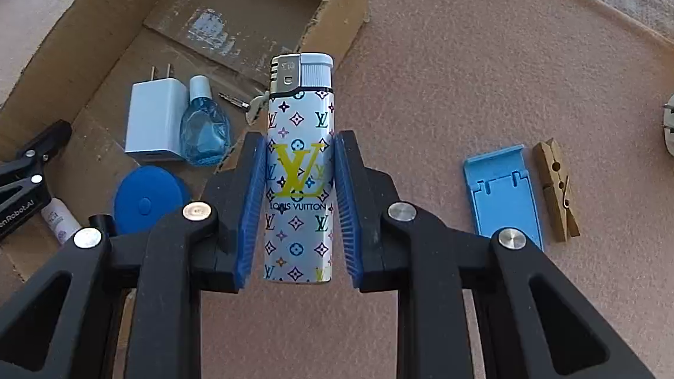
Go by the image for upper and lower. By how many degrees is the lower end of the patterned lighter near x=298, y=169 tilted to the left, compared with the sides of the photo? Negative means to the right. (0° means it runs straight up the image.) 1
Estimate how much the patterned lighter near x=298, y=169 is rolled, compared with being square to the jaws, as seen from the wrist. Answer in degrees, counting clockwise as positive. 1
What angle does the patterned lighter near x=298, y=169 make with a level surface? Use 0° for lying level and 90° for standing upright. 12°
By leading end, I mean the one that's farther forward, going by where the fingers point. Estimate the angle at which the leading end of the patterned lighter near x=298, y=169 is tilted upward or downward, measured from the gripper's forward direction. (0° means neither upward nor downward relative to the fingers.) 56° upward
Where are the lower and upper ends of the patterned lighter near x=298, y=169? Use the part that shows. x=297, y=283 and x=300, y=53
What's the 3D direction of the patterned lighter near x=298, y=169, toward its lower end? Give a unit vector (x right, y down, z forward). x=0.00, y=1.00, z=0.05
